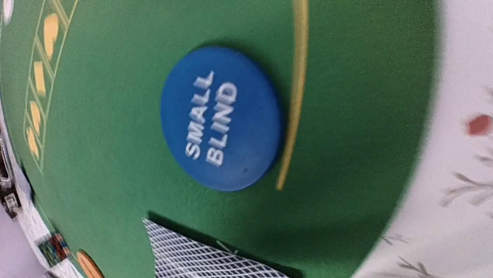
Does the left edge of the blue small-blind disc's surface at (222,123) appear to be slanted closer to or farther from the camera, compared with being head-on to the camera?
farther
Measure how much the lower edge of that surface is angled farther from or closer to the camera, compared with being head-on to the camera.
14° farther
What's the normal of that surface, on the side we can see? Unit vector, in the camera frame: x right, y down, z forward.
(-0.48, 0.25, -0.84)
